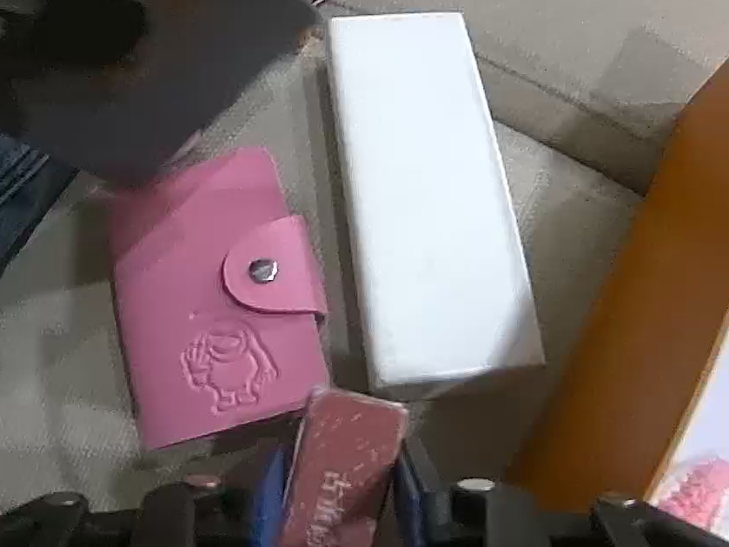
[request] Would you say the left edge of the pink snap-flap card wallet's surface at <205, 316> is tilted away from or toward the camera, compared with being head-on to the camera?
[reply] away
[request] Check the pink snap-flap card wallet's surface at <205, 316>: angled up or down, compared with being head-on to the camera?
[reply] up
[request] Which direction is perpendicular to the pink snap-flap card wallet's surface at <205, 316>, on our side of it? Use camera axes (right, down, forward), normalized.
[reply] x=-0.11, y=-0.25, z=-0.96
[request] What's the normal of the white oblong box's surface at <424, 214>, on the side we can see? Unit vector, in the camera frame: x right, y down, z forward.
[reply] x=0.03, y=-0.34, z=-0.94
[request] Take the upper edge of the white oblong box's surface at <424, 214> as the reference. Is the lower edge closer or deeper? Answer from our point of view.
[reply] closer
